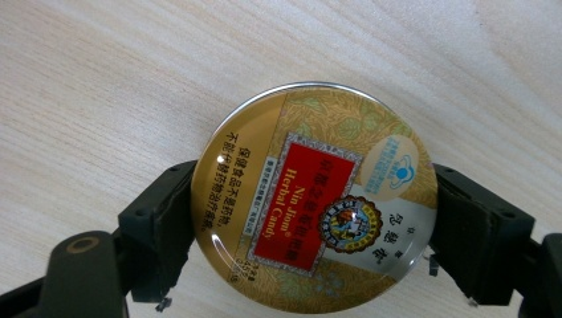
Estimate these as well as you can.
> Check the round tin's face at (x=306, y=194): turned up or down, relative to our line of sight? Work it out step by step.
Normal (right, down, forward): (-0.02, 0.25, -0.97)
Result: down
